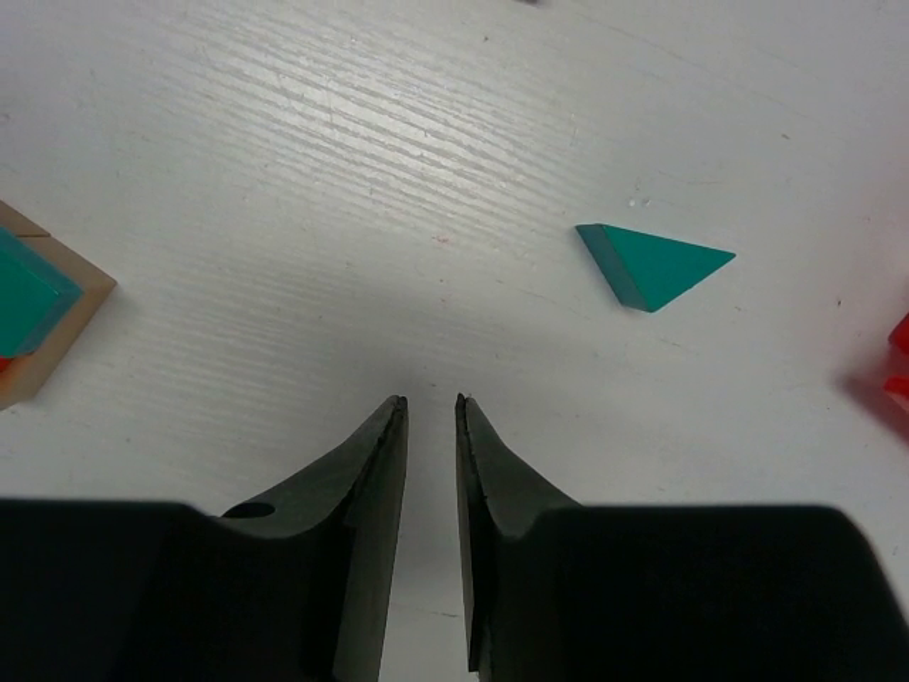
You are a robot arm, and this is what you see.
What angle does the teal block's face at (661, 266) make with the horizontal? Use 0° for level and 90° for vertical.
1°.
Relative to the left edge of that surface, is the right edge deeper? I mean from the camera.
Yes.
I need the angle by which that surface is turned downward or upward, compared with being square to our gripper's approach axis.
38° upward.
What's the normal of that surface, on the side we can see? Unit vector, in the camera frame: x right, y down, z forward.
[0.11, 0.20, -0.97]
